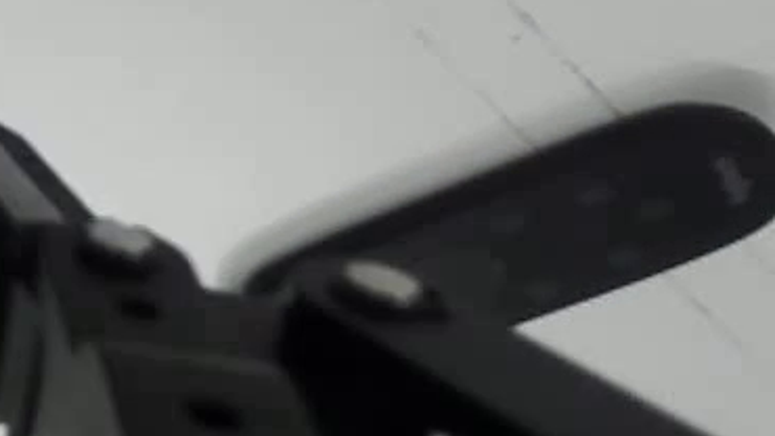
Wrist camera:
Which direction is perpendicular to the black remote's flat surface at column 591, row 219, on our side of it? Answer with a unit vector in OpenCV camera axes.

[0.34, 0.65, -0.68]

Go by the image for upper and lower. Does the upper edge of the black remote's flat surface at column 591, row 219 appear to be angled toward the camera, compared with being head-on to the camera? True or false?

True

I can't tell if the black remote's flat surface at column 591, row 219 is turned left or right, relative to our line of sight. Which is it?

Right

